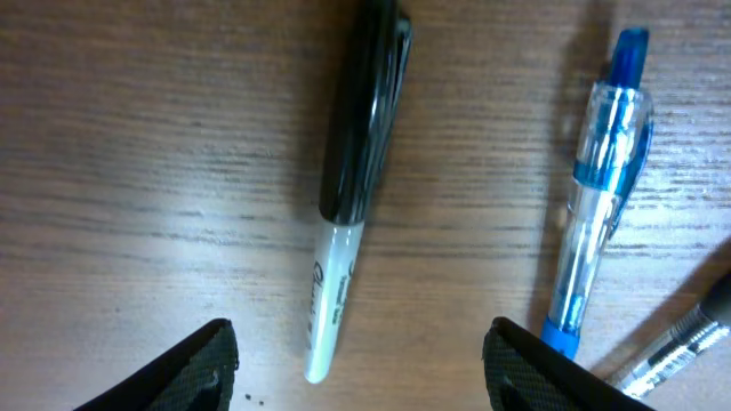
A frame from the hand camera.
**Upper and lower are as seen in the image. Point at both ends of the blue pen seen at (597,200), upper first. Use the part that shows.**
(644,28) and (555,352)

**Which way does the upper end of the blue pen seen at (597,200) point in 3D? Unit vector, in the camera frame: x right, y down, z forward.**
(-0.14, -0.81, -0.57)

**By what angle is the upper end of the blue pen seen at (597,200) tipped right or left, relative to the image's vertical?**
15 degrees right

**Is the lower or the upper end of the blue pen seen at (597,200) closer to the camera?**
the upper end

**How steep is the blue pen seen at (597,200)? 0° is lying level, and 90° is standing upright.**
0 degrees

